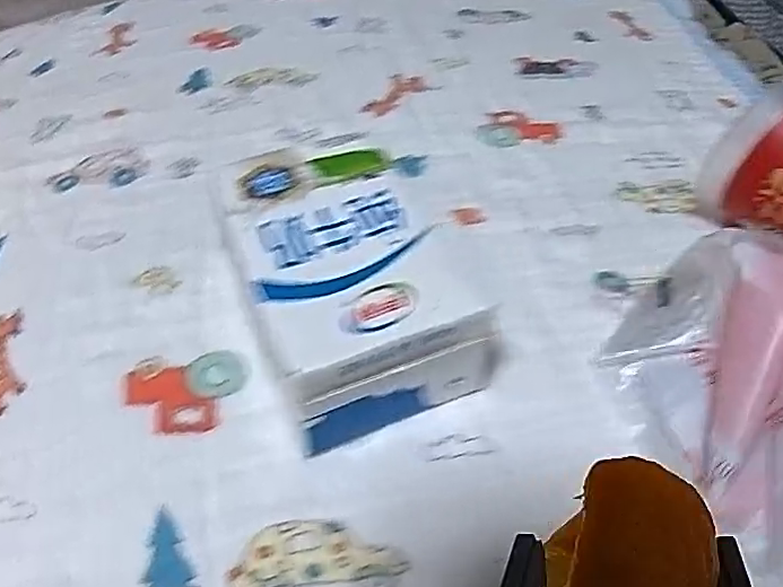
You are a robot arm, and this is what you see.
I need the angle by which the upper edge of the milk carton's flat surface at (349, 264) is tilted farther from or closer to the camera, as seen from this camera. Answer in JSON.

{"direction": "farther", "degrees": 47}

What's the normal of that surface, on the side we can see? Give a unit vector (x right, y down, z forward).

x=-0.03, y=-0.70, z=-0.71

